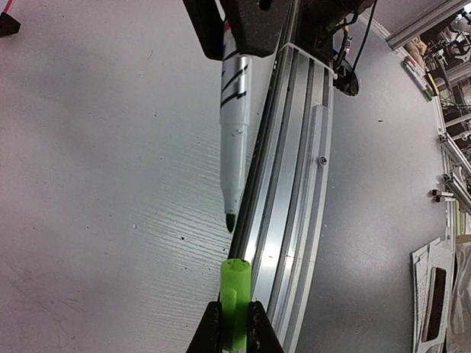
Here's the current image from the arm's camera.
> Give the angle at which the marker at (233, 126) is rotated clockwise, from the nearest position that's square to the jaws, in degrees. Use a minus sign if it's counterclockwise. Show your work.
Ends: upper (236, 20); lower (231, 232)
Axis, lower to upper (right, down, forward): [0.02, -0.98, -0.19]
Fingers: [0.01, -0.42, 0.91]
Result: 2
